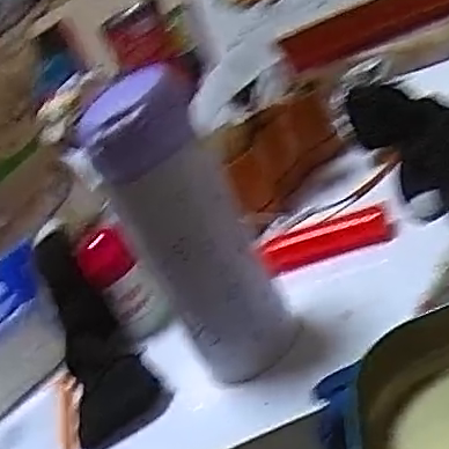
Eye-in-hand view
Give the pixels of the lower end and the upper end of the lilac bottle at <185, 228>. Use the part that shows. <263, 377> and <118, 77>
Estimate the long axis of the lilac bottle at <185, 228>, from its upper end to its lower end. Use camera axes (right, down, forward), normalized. (0.42, 0.82, 0.38)
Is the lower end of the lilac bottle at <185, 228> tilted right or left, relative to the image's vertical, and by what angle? Right by 26°
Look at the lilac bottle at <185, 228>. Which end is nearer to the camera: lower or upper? Upper
